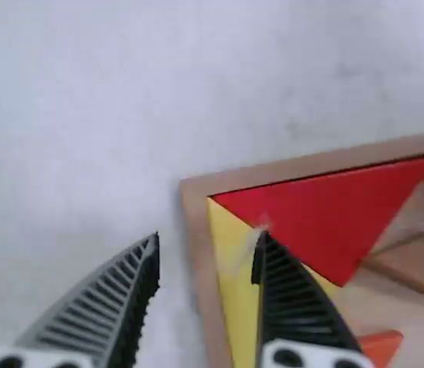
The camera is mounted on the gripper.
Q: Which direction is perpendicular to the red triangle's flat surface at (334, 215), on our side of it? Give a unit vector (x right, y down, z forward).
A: [-0.01, -0.08, -1.00]
